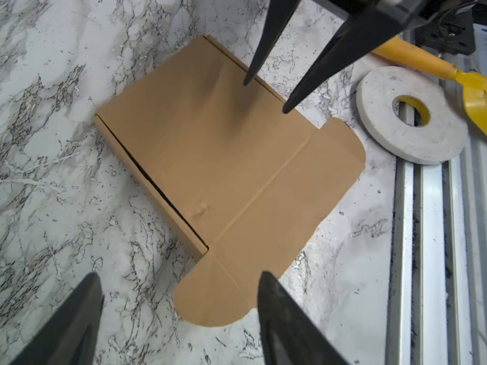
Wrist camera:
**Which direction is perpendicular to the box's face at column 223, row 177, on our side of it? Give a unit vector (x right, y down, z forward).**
(0.21, -0.28, -0.94)

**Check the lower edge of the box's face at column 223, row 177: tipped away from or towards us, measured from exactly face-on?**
towards

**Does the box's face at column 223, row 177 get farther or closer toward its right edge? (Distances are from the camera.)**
farther

